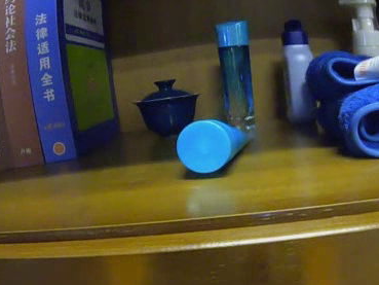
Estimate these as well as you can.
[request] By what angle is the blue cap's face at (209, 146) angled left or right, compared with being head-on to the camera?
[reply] 6 deg left
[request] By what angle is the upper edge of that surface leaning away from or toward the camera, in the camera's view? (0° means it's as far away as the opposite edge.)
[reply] 1 deg toward the camera
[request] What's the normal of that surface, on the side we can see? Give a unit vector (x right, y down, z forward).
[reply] x=-0.17, y=0.00, z=-0.99
